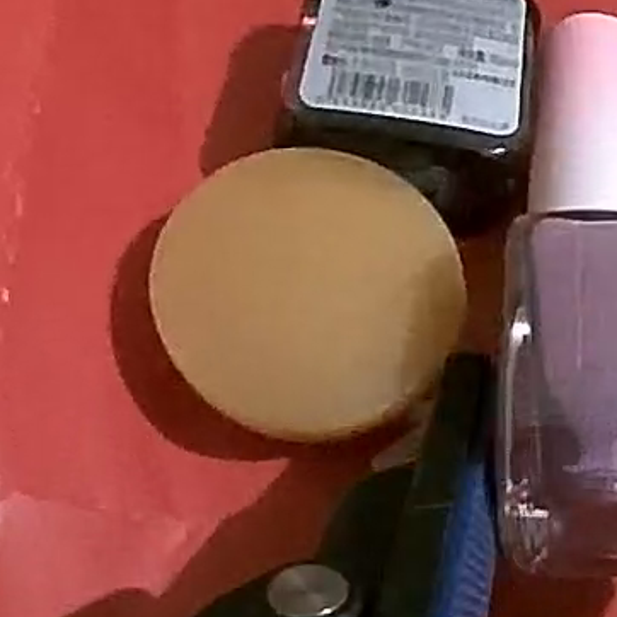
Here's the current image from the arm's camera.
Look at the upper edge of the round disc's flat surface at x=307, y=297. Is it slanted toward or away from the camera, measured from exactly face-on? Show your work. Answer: Normal (right, down, forward): (0.01, -0.31, -0.95)
Result: away
